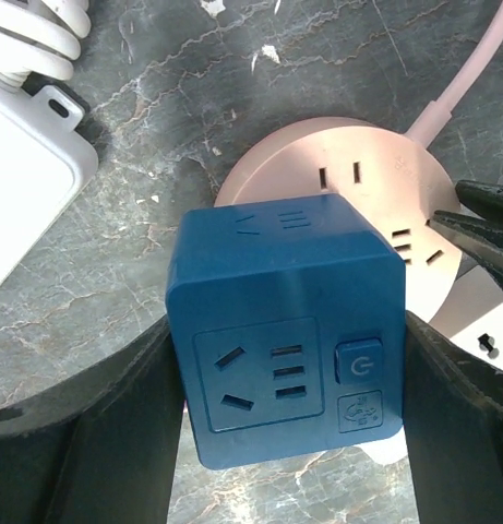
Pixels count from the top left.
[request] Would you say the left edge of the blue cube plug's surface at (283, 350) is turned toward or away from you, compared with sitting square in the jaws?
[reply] toward
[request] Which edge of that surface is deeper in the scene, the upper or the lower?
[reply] lower
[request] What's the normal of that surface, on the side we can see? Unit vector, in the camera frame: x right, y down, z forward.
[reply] x=0.06, y=0.37, z=-0.93
